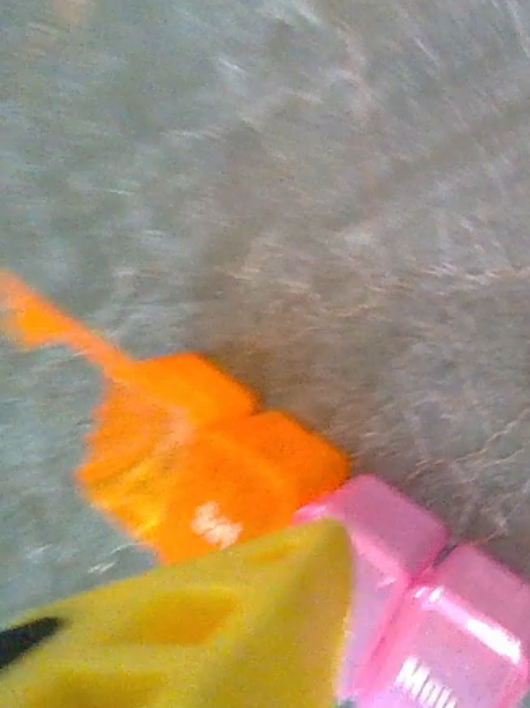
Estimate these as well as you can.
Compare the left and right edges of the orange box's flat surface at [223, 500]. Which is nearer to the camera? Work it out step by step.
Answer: Normal (right, down, forward): [-0.62, 0.16, -0.77]
Result: Right.
